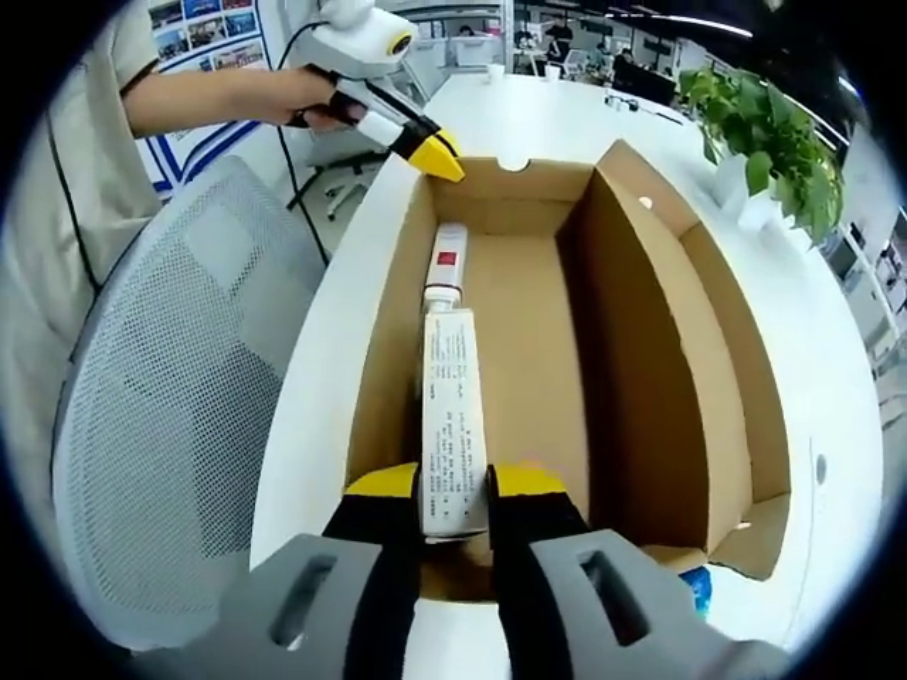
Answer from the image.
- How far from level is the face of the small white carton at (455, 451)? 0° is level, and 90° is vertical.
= 8 degrees.
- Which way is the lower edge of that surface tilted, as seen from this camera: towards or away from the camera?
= Towards.
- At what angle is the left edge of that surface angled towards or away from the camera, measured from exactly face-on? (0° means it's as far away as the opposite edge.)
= Away by 2 degrees.
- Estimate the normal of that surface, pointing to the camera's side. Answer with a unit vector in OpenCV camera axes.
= x=-0.03, y=-0.63, z=-0.77
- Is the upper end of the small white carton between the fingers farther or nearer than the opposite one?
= Farther.
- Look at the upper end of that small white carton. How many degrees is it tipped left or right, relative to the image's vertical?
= Left by 2 degrees.
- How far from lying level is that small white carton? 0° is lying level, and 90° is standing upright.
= 7 degrees.
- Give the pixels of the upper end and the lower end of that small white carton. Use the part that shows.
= (449, 309) and (456, 541)
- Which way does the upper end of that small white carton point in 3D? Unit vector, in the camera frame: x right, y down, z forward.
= x=-0.03, y=-0.78, z=0.63
